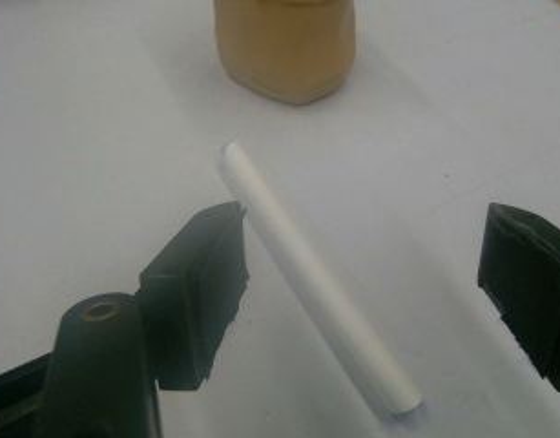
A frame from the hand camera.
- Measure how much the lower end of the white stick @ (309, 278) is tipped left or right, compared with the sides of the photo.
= right by 34 degrees
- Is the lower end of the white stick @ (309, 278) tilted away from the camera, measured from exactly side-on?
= no
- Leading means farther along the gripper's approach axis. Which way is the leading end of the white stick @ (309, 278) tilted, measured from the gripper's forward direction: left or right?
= left
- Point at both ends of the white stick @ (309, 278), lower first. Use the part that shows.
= (403, 417) and (222, 148)
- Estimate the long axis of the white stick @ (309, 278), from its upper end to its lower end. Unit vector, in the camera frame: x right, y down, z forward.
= (0.48, 0.70, -0.52)
